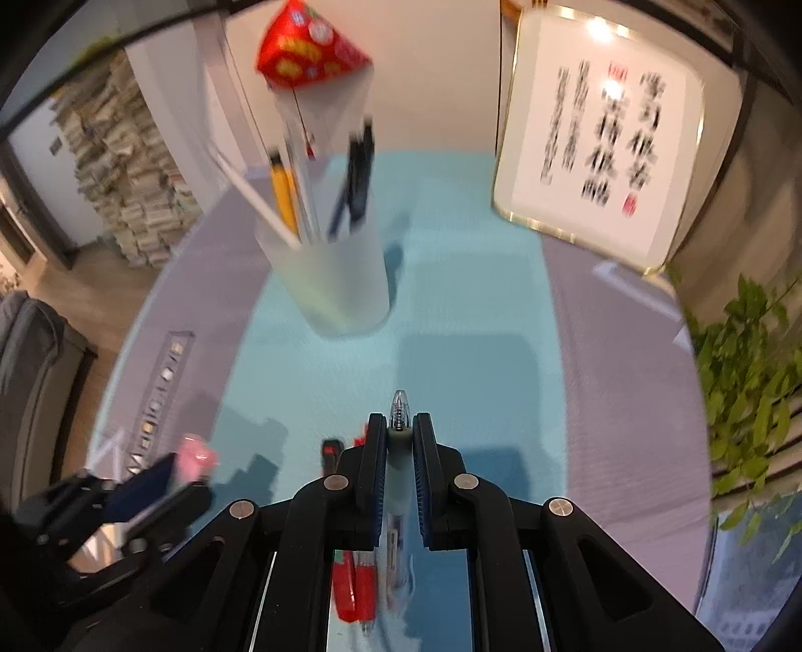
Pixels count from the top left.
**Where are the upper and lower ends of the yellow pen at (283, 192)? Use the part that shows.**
(273, 148) and (293, 236)

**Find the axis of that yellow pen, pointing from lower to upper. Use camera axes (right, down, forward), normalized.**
[-0.15, -0.88, -0.45]

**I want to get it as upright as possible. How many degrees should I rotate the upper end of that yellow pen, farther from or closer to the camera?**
Turn it closer to the camera by 29°.

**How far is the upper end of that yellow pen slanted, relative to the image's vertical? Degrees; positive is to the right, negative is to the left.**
-12

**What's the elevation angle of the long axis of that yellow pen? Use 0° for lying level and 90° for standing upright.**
60°.

